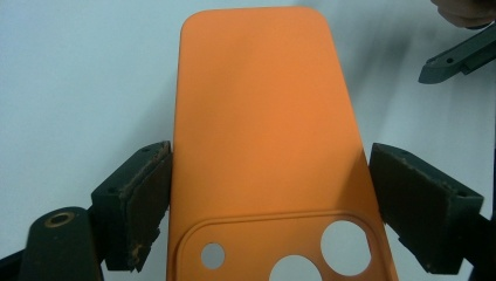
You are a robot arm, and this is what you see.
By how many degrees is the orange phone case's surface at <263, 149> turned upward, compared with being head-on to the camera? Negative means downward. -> 22
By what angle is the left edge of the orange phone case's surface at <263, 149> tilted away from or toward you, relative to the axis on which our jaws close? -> 0 degrees.
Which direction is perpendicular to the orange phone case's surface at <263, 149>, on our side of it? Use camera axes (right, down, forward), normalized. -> [0.00, -0.41, -0.91]
